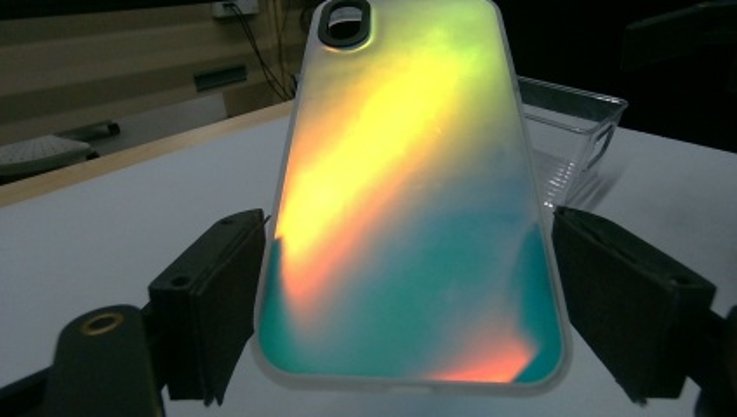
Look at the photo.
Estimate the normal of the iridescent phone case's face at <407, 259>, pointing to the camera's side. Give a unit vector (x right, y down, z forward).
[-0.05, -0.34, -0.94]
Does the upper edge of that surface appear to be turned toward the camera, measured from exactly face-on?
nope
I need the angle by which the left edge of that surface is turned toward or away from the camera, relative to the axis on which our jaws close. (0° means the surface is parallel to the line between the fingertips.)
3° away
